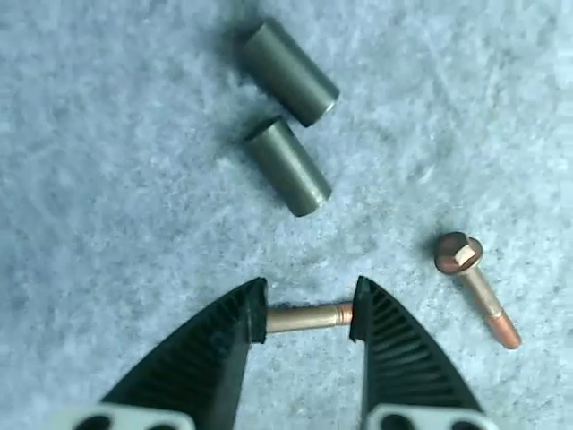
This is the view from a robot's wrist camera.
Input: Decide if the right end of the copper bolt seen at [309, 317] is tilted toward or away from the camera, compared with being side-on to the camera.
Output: away
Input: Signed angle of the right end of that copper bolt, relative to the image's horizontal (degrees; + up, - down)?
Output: 6
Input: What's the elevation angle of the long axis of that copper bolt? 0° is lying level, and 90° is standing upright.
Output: 2 deg
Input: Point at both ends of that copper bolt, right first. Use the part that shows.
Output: [353, 313] and [266, 322]
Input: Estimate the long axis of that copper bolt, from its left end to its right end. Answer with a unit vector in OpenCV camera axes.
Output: [0.98, -0.03, 0.22]
